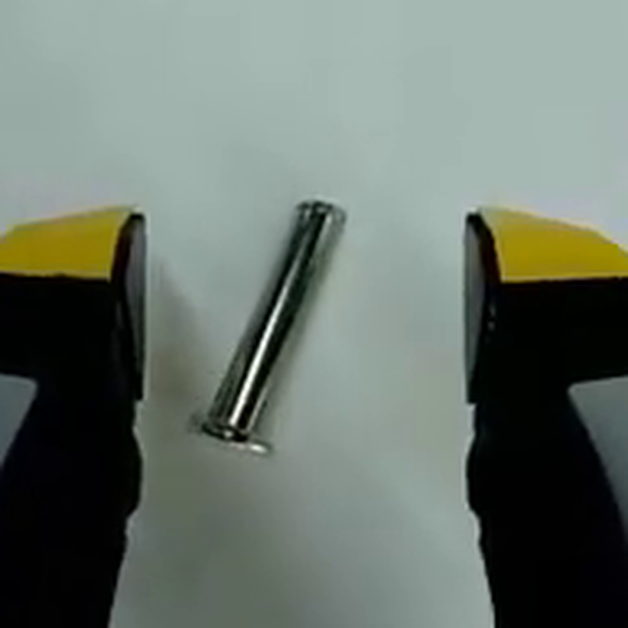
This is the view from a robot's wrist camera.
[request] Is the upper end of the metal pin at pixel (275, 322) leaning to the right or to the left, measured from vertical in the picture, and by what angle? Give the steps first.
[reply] Ends: upper (327, 203); lower (220, 439)
Result: Right by 24 degrees
